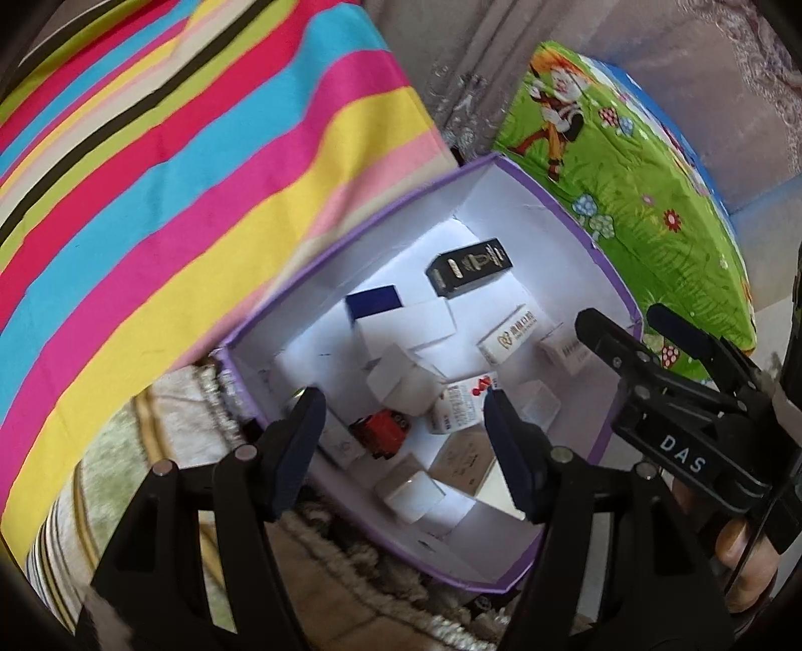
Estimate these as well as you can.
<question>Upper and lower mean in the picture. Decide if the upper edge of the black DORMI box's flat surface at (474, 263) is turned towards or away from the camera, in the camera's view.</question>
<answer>away</answer>
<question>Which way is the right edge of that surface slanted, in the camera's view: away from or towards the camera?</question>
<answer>away</answer>
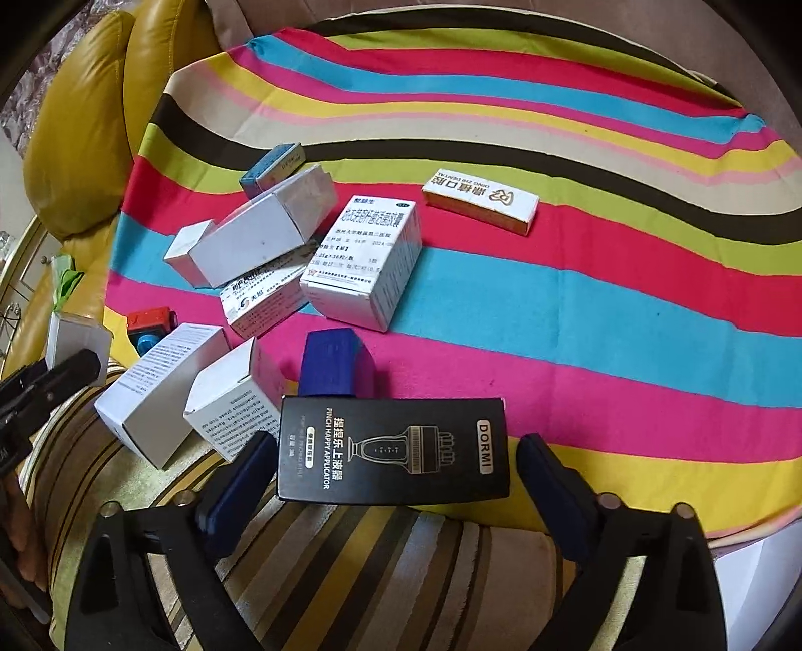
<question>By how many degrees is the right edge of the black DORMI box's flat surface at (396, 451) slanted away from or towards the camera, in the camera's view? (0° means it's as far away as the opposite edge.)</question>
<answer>away by 3°</answer>
